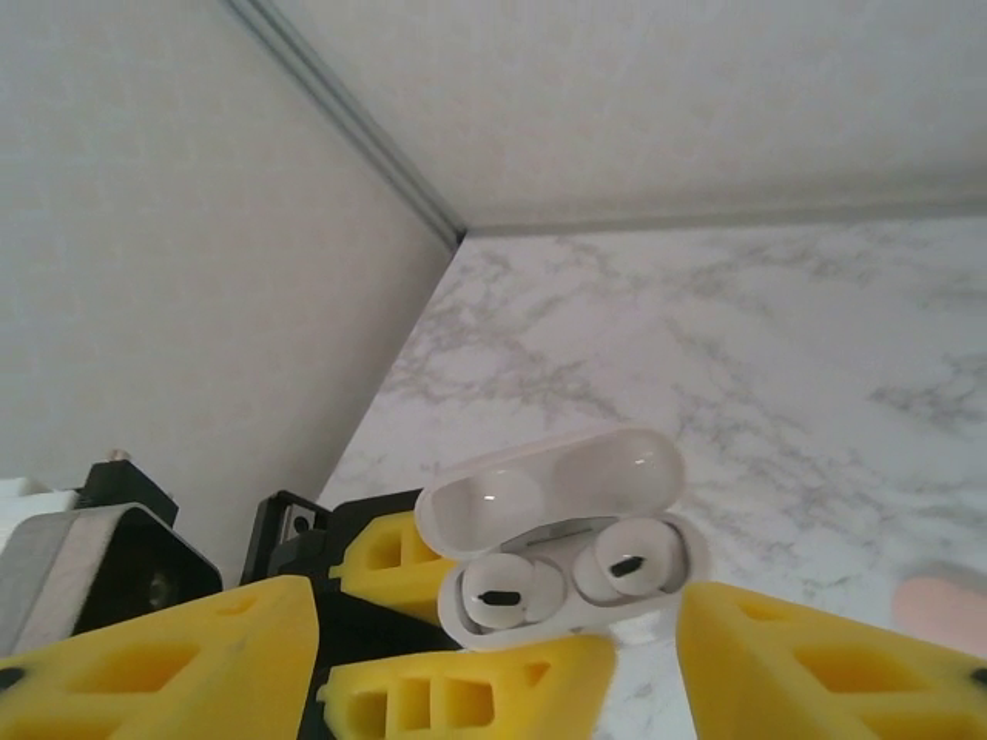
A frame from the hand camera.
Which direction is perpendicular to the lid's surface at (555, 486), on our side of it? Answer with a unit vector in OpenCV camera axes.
[-0.13, 0.19, -0.97]
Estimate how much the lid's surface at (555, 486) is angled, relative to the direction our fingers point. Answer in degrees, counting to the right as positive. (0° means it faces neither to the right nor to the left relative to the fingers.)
-7
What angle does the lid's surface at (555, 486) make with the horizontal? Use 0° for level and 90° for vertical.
52 deg
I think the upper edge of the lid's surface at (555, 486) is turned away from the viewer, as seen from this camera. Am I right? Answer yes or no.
no
